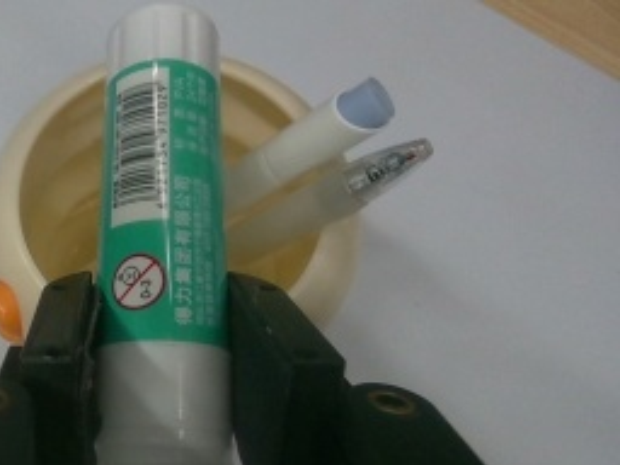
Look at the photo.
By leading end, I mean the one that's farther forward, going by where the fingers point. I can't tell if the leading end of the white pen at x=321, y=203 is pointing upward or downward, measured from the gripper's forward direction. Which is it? Down
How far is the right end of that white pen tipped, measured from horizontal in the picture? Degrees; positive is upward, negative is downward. 28
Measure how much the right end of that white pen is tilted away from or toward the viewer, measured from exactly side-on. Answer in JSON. {"direction": "toward", "degrees": 28}
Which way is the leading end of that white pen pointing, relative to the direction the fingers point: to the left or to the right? Left
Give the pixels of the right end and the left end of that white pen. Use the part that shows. x=430, y=144 and x=228, y=253
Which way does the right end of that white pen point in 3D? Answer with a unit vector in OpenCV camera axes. (0.78, -0.40, -0.48)
